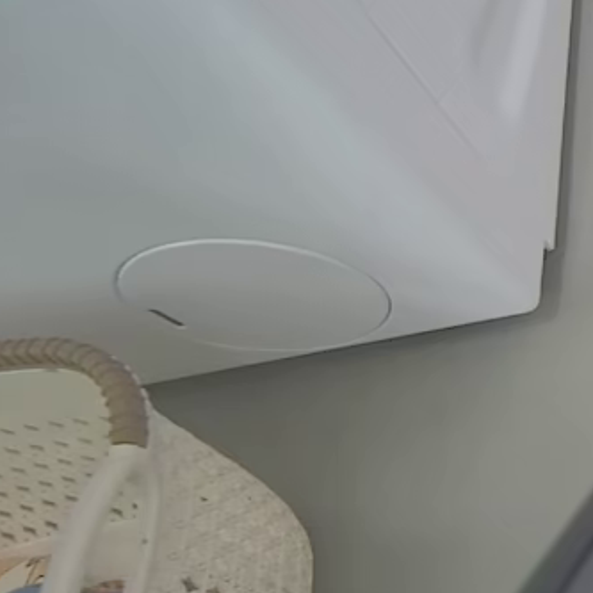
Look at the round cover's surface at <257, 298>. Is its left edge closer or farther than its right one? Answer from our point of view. Farther.
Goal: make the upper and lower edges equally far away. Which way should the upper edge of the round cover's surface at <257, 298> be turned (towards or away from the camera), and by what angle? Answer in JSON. {"turn": "away", "degrees": 62}
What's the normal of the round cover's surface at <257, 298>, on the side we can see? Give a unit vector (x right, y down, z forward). [-0.16, 0.87, -0.46]
